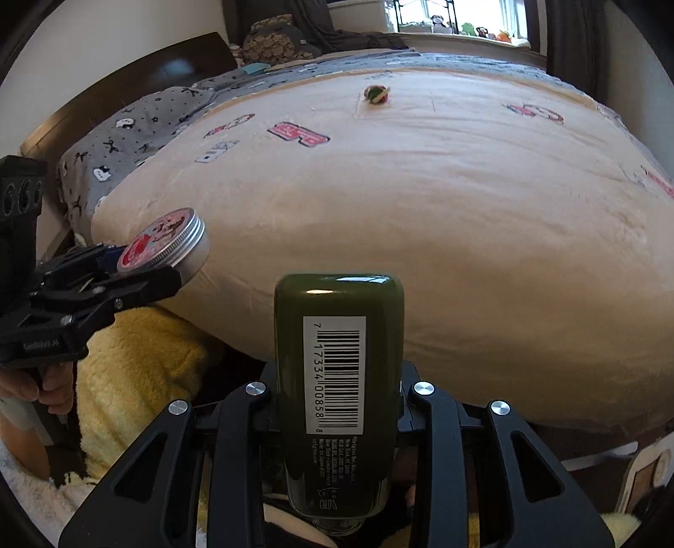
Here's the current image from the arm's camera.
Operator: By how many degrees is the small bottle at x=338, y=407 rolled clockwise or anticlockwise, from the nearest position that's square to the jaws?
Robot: 0 deg.
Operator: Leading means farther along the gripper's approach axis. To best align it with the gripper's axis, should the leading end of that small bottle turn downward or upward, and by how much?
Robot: Turn it downward by 74 deg.
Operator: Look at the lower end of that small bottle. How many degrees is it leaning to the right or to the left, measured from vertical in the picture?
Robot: To the left by 1 deg.
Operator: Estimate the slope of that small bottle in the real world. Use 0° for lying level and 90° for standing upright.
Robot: 34 deg.
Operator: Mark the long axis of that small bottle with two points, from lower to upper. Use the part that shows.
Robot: x=335, y=535 and x=339, y=274
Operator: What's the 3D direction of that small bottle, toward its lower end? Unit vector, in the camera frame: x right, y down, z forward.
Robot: x=-0.01, y=1.00, z=-0.04
